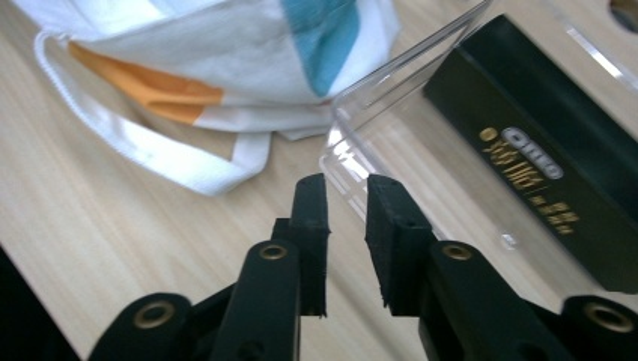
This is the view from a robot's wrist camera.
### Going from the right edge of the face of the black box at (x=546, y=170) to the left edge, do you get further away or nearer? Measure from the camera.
Further away

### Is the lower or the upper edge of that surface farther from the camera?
Lower

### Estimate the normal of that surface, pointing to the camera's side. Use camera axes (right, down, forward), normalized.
(-0.78, 0.57, -0.27)

